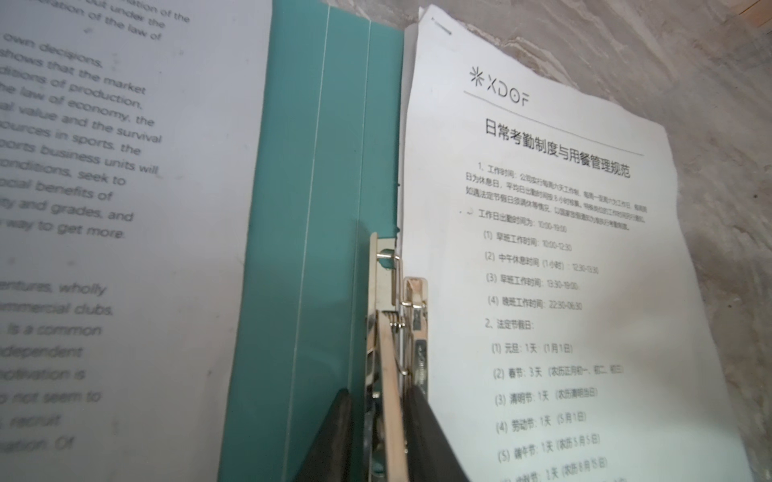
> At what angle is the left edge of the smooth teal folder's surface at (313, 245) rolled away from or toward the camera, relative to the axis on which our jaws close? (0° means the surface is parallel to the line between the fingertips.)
toward by 18 deg
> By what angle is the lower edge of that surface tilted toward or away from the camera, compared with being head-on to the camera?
toward by 13 deg
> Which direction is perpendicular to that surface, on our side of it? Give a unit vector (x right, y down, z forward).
x=0.35, y=-0.23, z=-0.91
